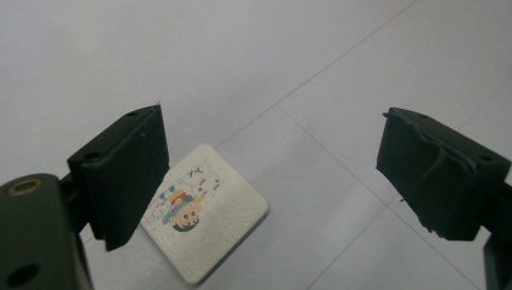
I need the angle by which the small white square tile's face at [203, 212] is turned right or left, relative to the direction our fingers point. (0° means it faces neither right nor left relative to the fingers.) 3° left.
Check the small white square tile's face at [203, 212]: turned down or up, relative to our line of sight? Up.
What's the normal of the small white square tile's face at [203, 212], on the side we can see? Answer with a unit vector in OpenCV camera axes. x=-0.04, y=-0.44, z=-0.90
